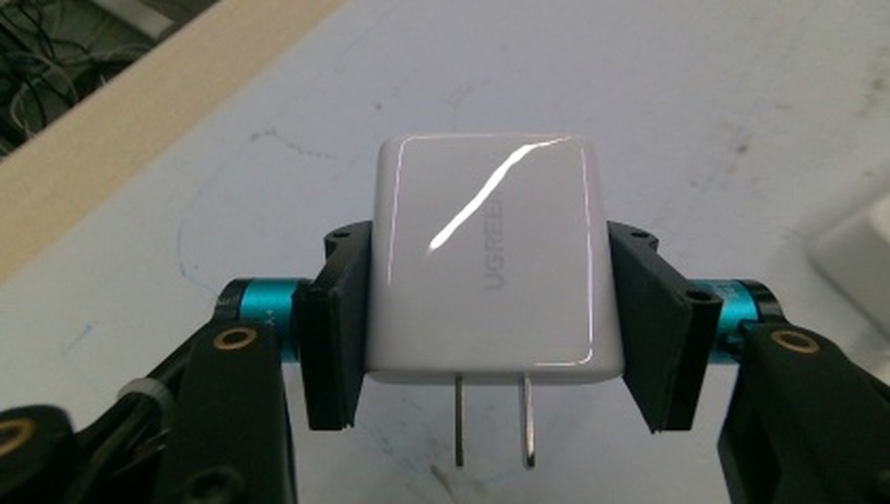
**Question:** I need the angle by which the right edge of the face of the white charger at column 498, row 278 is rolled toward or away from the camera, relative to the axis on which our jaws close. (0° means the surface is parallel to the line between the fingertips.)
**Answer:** toward the camera by 2°

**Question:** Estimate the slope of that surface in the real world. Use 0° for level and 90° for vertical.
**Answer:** 6°

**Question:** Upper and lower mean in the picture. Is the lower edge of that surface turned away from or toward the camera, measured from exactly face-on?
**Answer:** toward the camera

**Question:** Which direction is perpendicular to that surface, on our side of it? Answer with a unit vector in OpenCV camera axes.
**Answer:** x=-0.04, y=-0.32, z=-0.95

